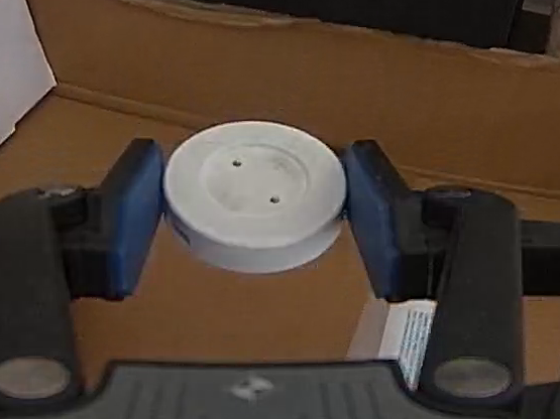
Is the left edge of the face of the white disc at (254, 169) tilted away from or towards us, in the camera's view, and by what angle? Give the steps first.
Normal (right, down, forward): x=0.01, y=-0.61, z=-0.79
Result: Away by 1 degree.
